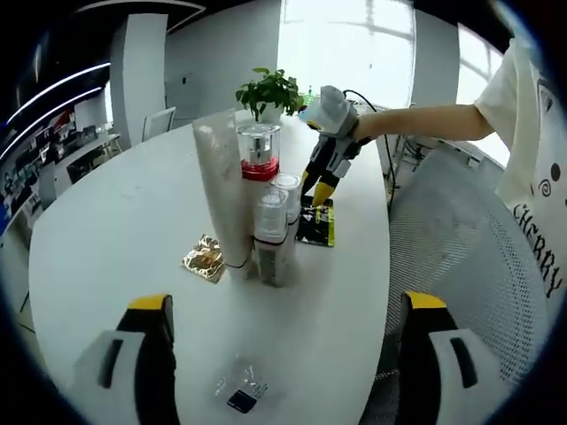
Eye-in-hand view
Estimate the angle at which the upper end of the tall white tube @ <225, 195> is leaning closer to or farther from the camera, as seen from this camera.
Closer by 34 degrees
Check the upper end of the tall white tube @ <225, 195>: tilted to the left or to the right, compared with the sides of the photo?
Left
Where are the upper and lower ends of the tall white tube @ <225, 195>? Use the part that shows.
<215, 112> and <243, 278>
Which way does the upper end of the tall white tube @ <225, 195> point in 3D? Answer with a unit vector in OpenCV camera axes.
(0.00, -0.83, -0.56)
